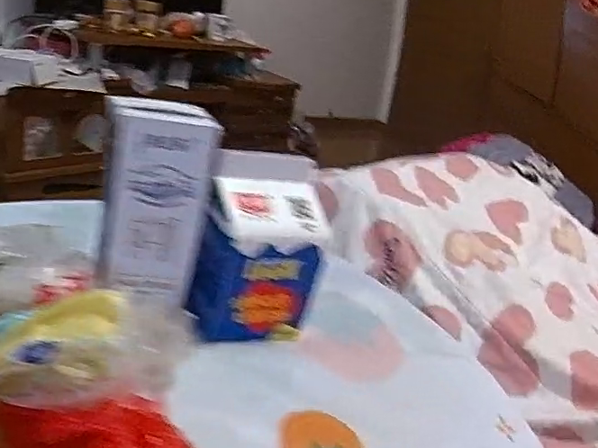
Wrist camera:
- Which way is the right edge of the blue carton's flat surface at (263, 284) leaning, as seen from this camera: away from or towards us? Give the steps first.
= Normal (right, down, forward): [0.52, 0.44, -0.73]
Result: away
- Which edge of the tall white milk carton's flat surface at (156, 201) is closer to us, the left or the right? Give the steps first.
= Normal (right, down, forward): [0.39, 0.45, -0.80]
Result: left
